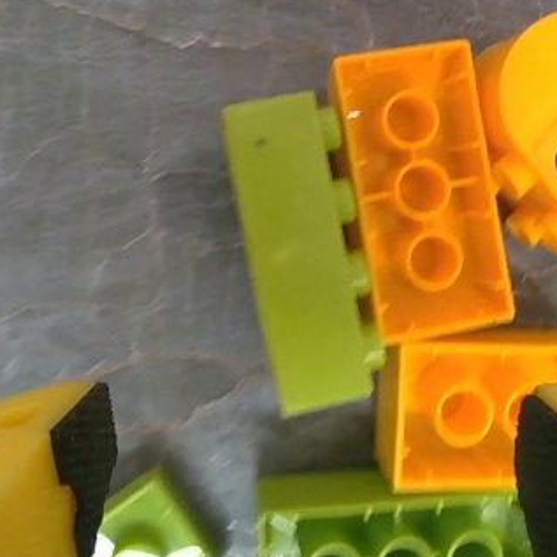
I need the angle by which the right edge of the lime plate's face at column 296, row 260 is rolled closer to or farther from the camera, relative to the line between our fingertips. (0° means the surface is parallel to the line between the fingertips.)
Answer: Farther by 8 degrees.
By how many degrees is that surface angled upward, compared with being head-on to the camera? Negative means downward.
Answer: -6
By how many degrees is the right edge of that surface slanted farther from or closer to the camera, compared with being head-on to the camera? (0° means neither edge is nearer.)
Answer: Farther by 5 degrees.
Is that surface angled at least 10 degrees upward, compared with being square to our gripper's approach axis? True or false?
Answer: True.
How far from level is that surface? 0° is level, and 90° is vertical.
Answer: 1 degree.
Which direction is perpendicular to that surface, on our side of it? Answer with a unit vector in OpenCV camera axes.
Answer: (0.07, 0.12, -0.99)
